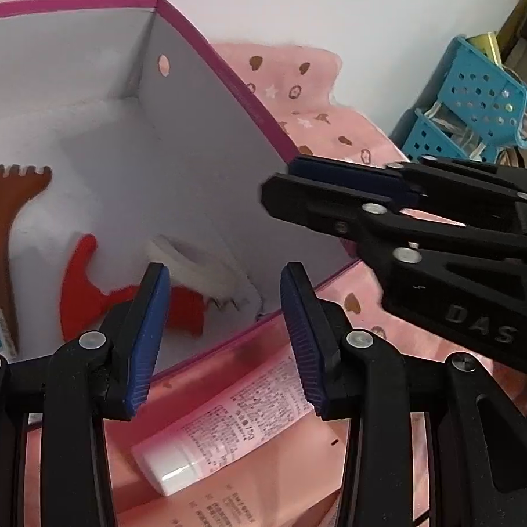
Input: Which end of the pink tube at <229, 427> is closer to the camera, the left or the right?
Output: left
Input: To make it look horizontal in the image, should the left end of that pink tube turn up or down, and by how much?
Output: turn it 34 degrees up
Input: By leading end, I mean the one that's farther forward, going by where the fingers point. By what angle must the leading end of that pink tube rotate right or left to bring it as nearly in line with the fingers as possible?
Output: turn it 48 degrees left
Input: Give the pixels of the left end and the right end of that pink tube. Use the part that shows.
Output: <144, 477> and <309, 367>
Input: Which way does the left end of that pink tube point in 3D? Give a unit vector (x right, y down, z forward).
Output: x=-0.67, y=0.31, z=-0.68
